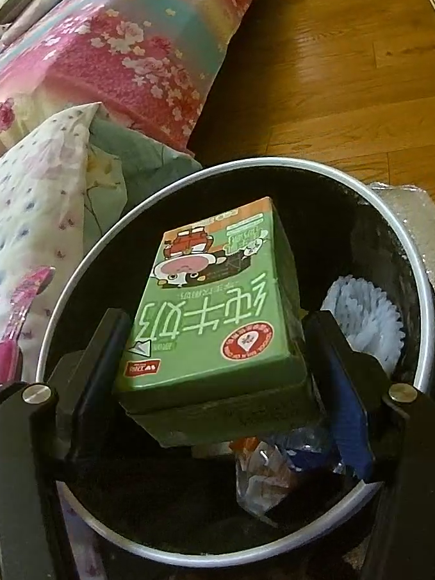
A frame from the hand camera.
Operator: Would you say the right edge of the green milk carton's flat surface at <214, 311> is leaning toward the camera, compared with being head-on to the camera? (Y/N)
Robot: Y
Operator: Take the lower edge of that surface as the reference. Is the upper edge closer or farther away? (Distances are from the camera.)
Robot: Farther away.
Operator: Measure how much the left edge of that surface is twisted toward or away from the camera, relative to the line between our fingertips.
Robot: Away by 20°.
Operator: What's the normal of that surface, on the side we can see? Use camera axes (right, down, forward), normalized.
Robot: x=-0.33, y=-0.71, z=-0.62
